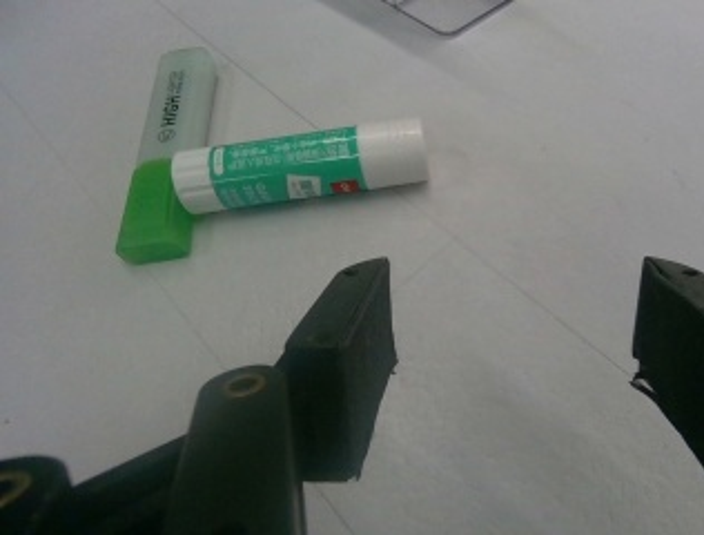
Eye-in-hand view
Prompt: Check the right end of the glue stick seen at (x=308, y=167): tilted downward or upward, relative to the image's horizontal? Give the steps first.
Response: Ends: right (x=425, y=147); left (x=175, y=189)
Result: Up.

